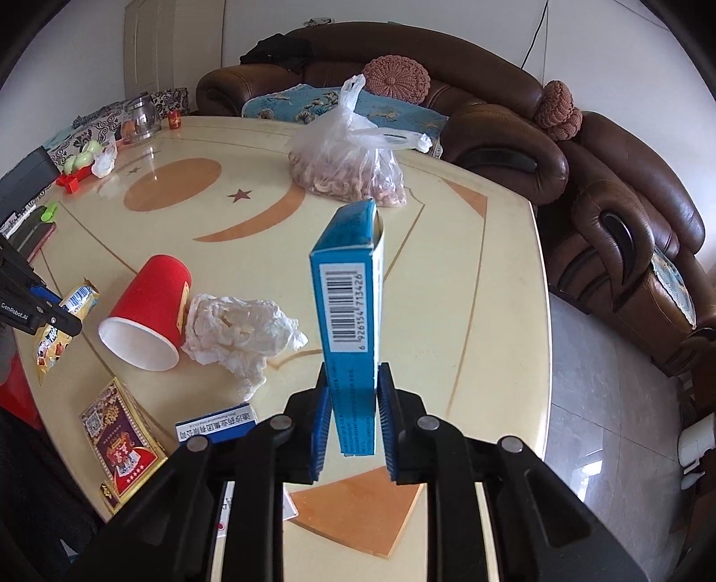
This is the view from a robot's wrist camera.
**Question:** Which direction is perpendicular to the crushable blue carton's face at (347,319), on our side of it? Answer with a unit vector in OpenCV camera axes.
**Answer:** (-0.06, 0.49, -0.87)

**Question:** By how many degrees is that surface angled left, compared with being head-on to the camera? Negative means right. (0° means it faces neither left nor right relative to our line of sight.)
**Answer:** 6

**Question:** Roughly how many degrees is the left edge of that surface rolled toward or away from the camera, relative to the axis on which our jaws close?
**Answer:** 4° away from the camera

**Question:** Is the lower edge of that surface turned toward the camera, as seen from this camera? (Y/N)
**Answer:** N

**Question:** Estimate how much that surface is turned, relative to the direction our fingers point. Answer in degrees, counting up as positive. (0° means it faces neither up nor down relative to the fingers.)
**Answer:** -17

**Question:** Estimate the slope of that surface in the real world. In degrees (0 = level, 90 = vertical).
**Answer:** 70°

